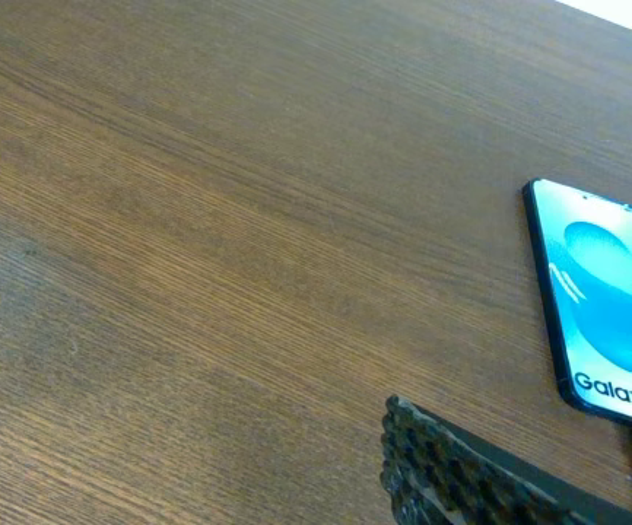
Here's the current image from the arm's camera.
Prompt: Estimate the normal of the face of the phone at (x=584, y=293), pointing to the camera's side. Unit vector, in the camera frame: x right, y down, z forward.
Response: x=0.40, y=-0.51, z=-0.76

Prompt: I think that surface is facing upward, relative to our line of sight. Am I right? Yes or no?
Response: Yes

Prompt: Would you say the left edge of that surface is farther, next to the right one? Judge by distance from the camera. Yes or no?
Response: No

